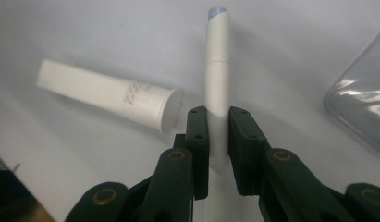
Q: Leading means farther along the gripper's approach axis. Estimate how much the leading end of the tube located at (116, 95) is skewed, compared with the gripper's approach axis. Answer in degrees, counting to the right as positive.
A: -72
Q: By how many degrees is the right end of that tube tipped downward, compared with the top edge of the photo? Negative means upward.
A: 17
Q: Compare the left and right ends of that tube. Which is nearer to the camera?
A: Right.
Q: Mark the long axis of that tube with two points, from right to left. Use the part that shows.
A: (177, 114) and (39, 72)
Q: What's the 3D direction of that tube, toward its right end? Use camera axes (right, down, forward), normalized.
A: x=0.93, y=0.27, z=-0.25
